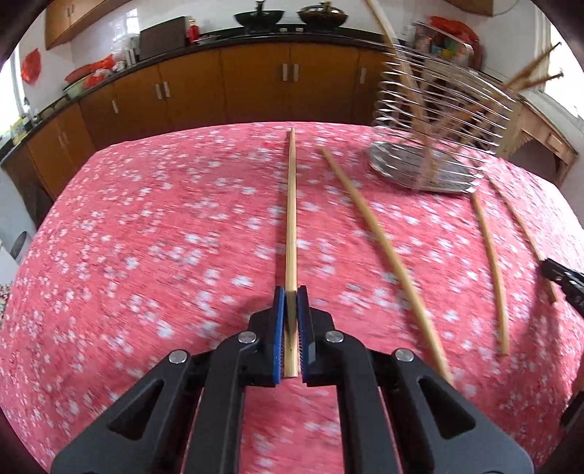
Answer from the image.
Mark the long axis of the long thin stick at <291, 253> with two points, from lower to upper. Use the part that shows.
<290, 377> and <292, 128>
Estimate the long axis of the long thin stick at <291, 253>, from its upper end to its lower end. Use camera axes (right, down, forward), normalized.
(0.00, 0.78, -0.62)
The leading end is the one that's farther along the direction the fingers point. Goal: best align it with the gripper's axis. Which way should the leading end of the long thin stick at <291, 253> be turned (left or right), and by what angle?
Turn it left by 1°
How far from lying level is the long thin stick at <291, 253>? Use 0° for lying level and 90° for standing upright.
0°
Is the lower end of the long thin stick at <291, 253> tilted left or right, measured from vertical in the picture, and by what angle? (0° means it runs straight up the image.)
0°
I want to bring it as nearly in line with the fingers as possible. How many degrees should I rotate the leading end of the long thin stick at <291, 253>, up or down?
Turn it down by 36°
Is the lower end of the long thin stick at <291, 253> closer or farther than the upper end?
Closer
